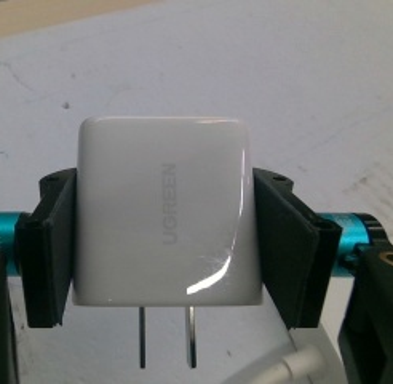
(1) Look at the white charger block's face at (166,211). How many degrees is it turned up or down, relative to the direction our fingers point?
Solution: Up by 29 deg.
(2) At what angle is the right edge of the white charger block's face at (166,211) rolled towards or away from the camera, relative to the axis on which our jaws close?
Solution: 0 deg.
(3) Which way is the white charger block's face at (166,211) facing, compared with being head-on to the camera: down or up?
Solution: Up.
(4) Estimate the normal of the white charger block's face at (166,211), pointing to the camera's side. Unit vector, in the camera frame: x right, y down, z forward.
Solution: (0.18, -0.20, -0.96)
